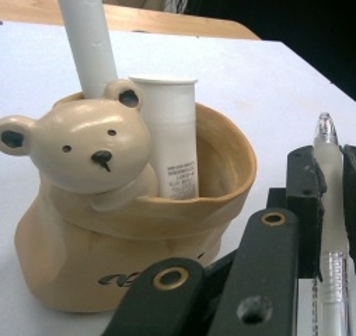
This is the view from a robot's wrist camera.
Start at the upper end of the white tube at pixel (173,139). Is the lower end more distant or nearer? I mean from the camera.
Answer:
more distant
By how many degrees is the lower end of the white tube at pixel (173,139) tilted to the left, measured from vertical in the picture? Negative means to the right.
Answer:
-6
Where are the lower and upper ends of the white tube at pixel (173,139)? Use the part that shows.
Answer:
(180,200) and (166,75)
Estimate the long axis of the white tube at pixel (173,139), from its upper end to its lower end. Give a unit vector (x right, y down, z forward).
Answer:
(0.10, 0.94, 0.34)
